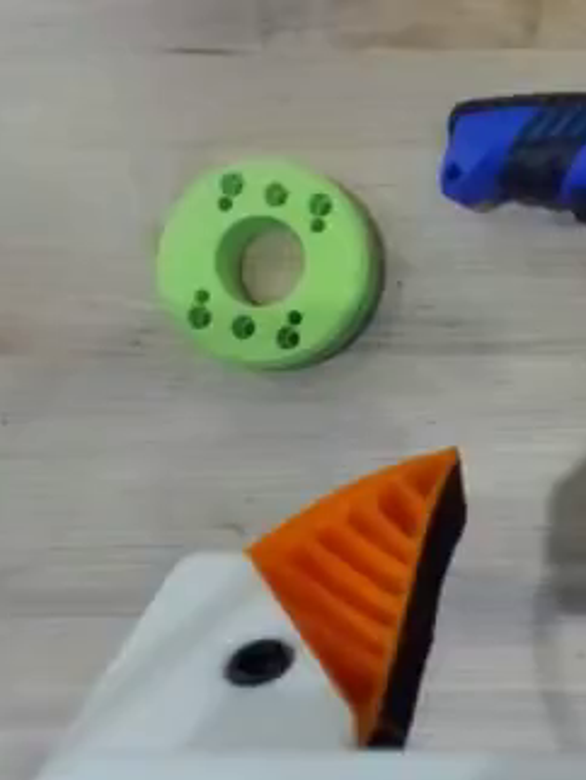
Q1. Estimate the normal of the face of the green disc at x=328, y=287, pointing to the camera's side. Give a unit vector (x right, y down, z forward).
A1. [-0.39, -0.07, -0.92]

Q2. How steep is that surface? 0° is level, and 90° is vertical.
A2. 0°

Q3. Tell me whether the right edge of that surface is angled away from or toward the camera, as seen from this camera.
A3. toward the camera

